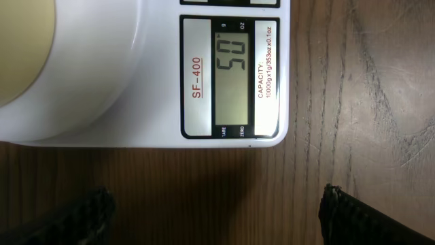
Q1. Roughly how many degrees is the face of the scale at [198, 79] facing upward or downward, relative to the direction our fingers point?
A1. 22° up.

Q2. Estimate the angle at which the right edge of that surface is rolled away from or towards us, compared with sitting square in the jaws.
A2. 4° away.

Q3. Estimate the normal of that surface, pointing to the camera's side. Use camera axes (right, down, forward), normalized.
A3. x=0.06, y=0.06, z=-1.00

